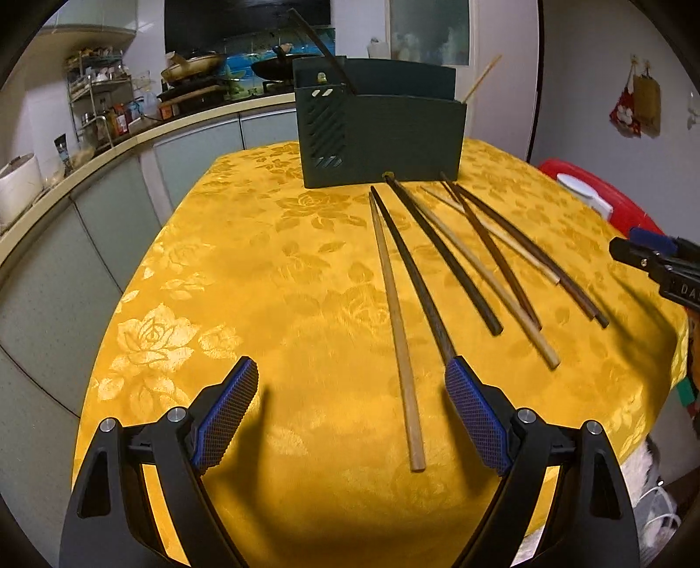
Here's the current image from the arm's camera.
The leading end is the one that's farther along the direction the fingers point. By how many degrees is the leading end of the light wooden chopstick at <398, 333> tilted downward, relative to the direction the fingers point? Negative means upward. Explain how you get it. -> Ends: upper <370, 194>; lower <418, 472>
Axis, lower to upper (right, down, forward): [-0.02, -0.68, 0.74]
Fingers: [-0.01, -0.24, 0.97]
Result: -29
